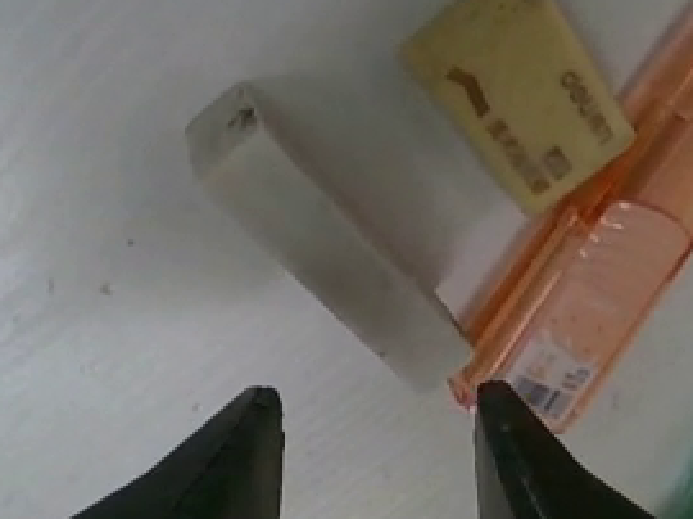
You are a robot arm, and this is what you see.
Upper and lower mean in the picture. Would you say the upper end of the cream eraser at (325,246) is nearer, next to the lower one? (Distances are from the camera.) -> yes
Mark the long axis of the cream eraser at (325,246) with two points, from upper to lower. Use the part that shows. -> (198,115) and (450,374)
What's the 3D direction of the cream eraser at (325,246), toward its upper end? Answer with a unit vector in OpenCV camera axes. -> (-0.59, -0.61, -0.52)
